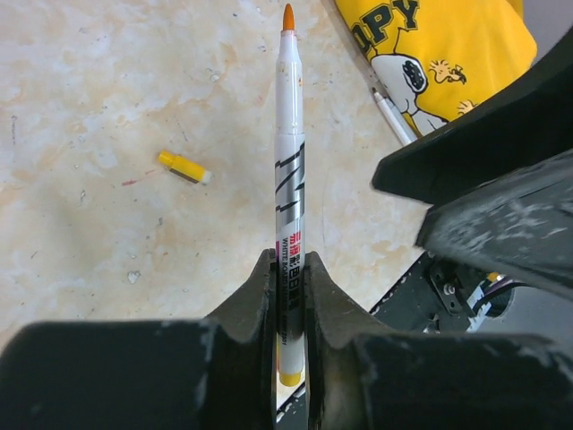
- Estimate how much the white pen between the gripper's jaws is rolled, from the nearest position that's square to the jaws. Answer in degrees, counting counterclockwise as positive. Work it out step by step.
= Ends: upper (290, 4); lower (289, 385)
Axis, lower to upper (right, down, forward): x=0.00, y=-0.96, z=-0.28
Fingers: x=0.02, y=-0.76, z=0.65
Result: -1
